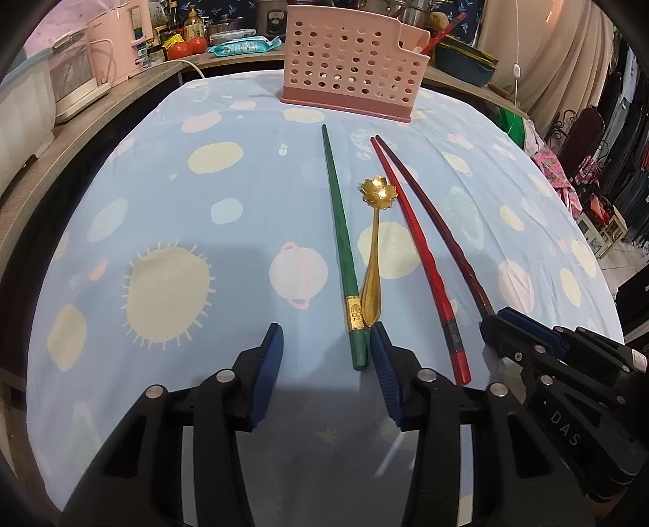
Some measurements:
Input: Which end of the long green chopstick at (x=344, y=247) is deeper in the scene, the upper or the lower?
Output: The upper end
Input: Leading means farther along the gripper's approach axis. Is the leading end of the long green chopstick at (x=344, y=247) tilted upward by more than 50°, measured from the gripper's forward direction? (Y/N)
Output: N
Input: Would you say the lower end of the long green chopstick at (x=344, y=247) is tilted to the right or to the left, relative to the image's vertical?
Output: To the right
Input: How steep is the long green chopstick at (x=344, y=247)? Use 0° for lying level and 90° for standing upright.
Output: 1°
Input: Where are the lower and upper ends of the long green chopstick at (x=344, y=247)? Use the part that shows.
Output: (x=361, y=370) and (x=323, y=124)
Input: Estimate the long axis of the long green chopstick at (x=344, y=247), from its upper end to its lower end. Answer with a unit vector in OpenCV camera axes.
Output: (0.08, 0.84, -0.54)
